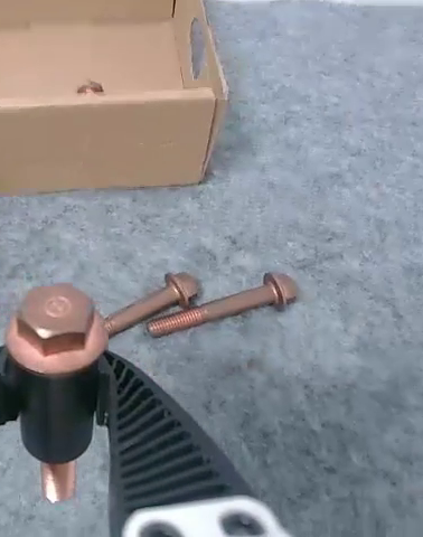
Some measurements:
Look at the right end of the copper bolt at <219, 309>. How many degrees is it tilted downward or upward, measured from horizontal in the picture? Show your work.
Ends: right <296, 284>; left <148, 331>
Result: up by 18 degrees

